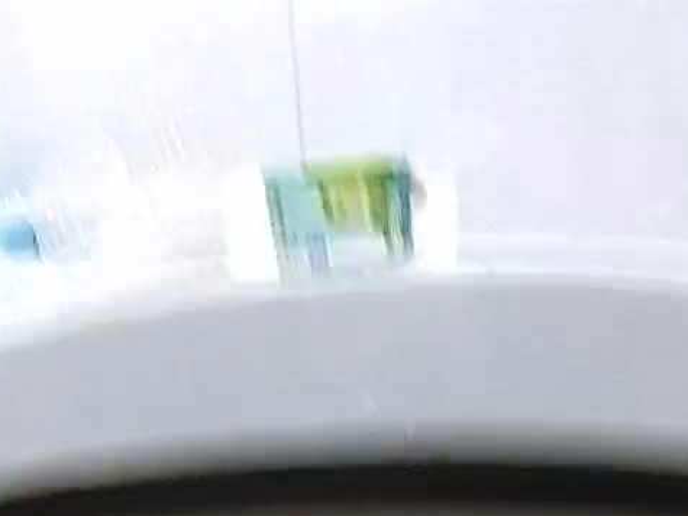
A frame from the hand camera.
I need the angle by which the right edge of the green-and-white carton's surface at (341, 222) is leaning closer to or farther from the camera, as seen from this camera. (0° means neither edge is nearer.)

farther from the camera by 32 degrees

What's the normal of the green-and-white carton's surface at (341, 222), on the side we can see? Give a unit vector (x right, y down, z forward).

[0.53, 0.02, -0.84]

